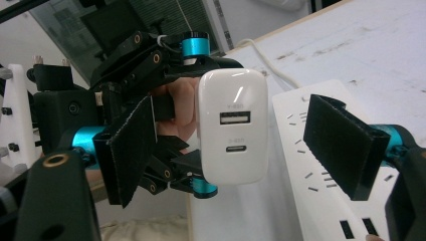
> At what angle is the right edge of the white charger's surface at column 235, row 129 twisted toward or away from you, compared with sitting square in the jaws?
2 degrees away
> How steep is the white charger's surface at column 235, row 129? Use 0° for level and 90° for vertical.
64 degrees
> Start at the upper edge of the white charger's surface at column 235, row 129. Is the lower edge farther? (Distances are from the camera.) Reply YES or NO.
YES
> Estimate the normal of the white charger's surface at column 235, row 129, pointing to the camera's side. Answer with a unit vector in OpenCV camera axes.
(0.03, 0.13, -0.99)
